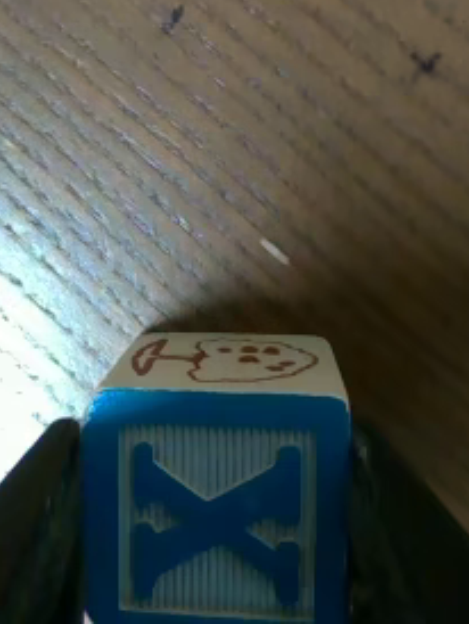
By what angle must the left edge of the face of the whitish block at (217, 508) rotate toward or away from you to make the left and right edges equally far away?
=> turn it 3° toward me
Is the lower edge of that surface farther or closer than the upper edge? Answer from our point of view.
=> farther
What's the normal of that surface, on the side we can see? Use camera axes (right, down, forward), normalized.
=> (-0.02, 0.17, -0.99)
